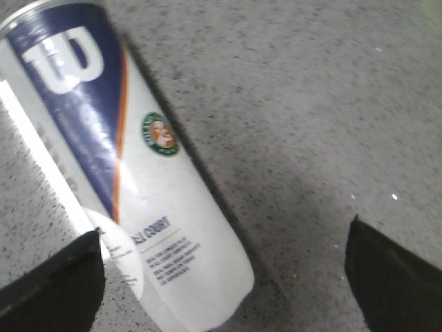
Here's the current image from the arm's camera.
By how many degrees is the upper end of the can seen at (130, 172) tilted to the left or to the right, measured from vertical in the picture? left by 31°
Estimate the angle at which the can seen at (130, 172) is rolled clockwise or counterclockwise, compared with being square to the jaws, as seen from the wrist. CCW by 29°
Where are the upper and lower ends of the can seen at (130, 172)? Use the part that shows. (28, 4) and (221, 323)
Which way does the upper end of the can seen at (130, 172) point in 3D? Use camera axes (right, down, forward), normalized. (-0.49, -0.86, -0.13)
